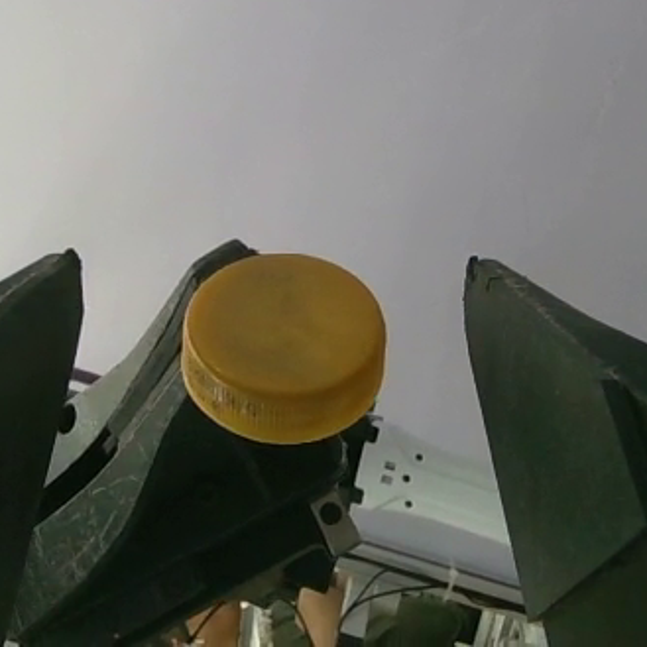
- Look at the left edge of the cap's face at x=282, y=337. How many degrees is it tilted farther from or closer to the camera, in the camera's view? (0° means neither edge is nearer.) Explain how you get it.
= Normal (right, down, forward): (0.00, -0.56, -0.83)
Result: 3° farther from the camera.
